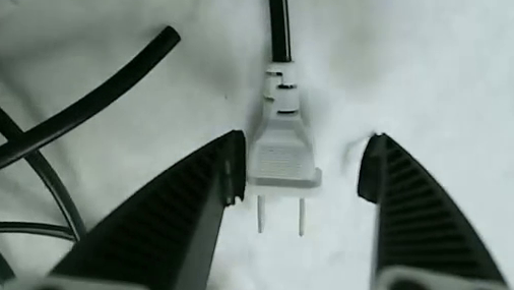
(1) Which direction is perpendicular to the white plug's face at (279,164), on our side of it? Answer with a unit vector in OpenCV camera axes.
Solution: (-0.02, 0.37, -0.93)
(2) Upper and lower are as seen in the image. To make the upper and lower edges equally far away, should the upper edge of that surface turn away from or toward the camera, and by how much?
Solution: turn it 24 degrees away from the camera
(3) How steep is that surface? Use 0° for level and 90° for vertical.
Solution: 7 degrees
